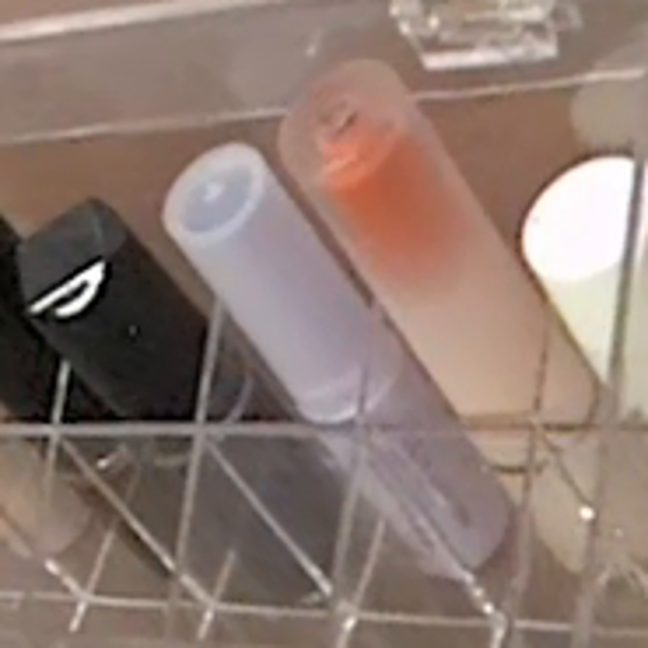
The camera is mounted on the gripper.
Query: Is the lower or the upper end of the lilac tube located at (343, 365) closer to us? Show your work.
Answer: Ends: upper (187, 165); lower (500, 565)
Axis, lower to upper (right, down, forward): x=-0.58, y=-0.69, z=-0.43
Result: the upper end
